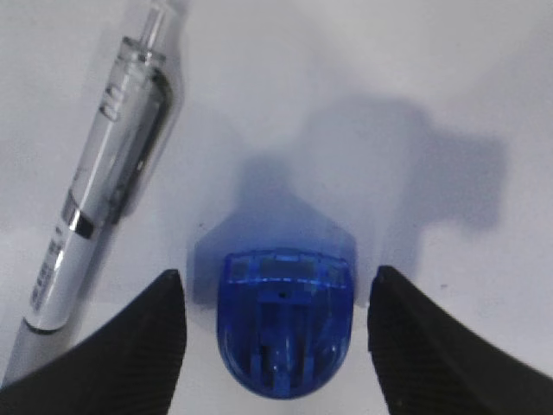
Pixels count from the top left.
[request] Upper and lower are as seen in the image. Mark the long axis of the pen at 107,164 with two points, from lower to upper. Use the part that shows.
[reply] 41,333 and 168,4
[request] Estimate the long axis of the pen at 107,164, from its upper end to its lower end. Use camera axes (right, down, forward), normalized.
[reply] x=-0.43, y=0.87, z=0.25
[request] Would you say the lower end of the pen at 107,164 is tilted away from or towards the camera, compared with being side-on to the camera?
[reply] away from the camera
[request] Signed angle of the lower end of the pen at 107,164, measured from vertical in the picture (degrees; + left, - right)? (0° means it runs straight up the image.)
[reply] 21
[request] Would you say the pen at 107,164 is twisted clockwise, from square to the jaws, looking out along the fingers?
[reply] yes
